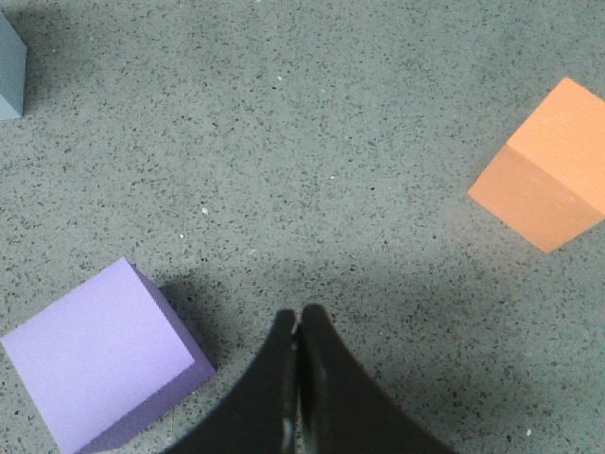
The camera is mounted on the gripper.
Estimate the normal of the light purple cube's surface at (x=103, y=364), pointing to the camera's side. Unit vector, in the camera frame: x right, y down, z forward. x=0.03, y=-0.34, z=-0.94
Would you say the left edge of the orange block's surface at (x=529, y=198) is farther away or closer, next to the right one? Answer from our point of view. farther away
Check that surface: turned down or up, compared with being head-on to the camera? down
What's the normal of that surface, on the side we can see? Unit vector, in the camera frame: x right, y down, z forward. x=-0.69, y=0.68, z=-0.25
